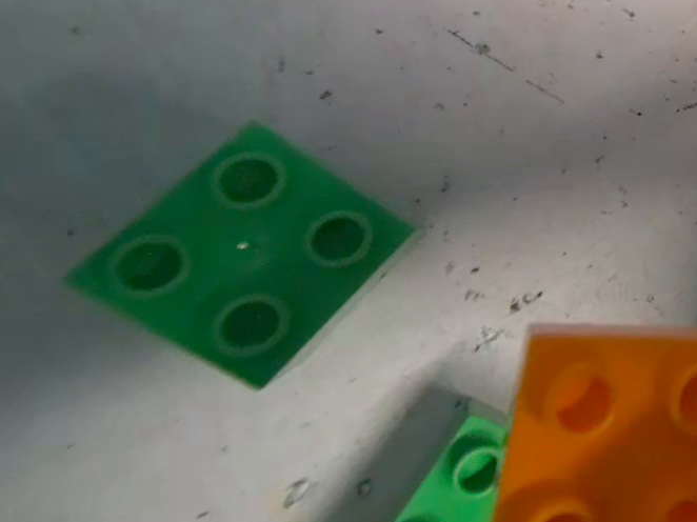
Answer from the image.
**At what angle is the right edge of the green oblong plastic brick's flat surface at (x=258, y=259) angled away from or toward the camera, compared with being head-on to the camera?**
Toward by 8 degrees.

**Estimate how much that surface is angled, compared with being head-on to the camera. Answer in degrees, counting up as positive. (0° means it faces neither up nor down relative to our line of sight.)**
-1

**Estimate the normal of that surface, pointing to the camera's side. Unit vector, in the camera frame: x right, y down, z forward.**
x=-0.07, y=0.03, z=-1.00

